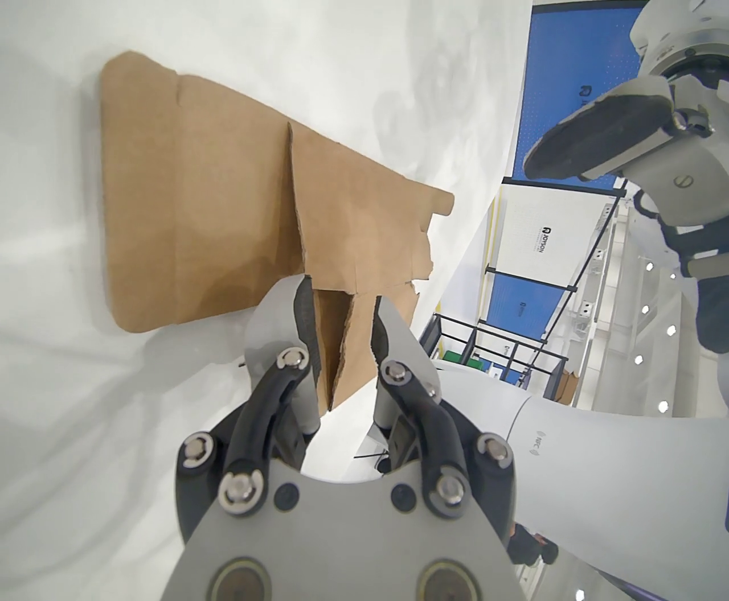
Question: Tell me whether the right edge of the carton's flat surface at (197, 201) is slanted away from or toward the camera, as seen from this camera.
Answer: away from the camera

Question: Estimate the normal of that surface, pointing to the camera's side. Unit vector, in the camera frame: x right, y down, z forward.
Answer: x=0.83, y=0.30, z=-0.47

